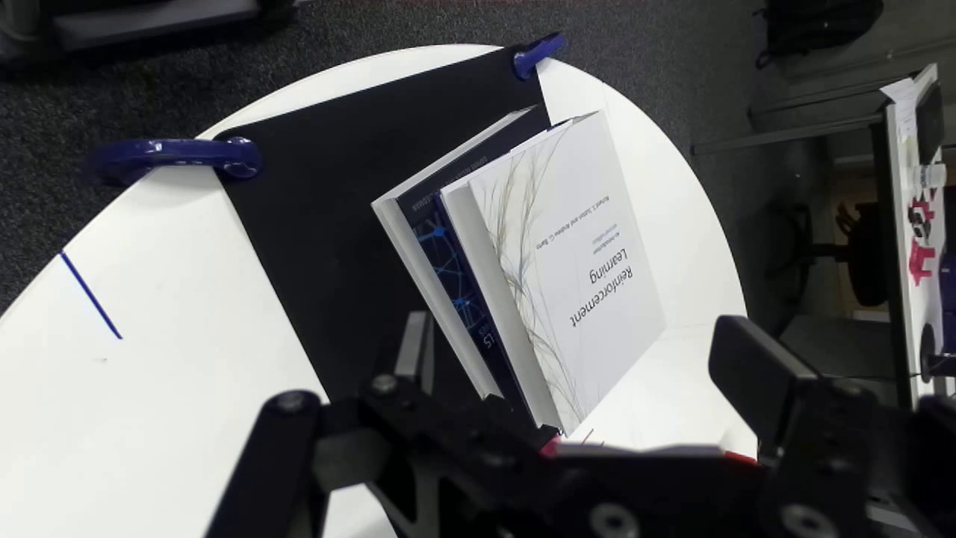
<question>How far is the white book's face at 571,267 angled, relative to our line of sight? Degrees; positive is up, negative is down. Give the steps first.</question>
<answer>Normal (right, down, forward): x=0.64, y=-0.01, z=-0.77
Result: 1</answer>
